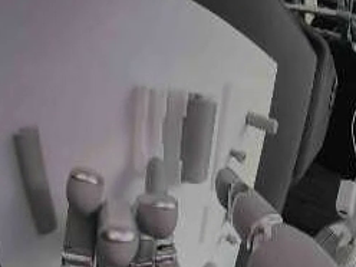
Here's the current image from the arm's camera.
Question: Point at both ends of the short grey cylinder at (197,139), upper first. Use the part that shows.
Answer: (203,96) and (192,183)

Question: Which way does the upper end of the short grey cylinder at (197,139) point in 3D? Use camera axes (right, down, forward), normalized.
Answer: (0.11, -0.97, -0.22)

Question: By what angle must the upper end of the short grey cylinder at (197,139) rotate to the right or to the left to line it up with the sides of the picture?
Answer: turn it to the left by 7 degrees

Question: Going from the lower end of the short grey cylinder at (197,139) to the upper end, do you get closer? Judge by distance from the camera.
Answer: yes

